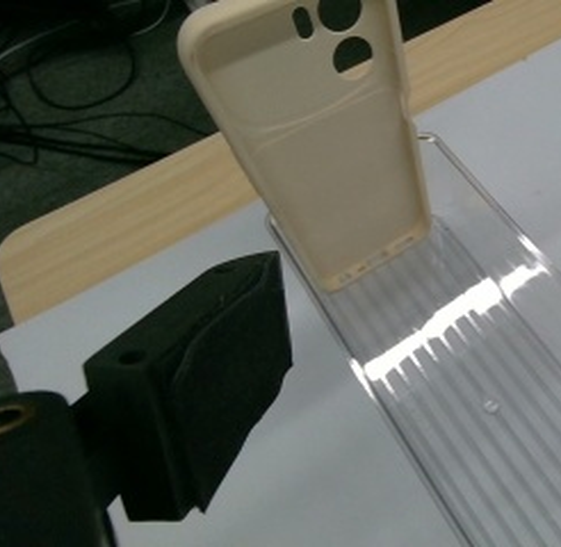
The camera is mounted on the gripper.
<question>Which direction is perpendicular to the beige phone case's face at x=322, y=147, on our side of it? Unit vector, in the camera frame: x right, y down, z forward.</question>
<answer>(0.37, 0.66, -0.66)</answer>
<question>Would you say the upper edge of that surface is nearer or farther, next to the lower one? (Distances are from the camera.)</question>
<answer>nearer</answer>
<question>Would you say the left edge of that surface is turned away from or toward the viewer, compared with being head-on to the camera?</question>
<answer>toward</answer>
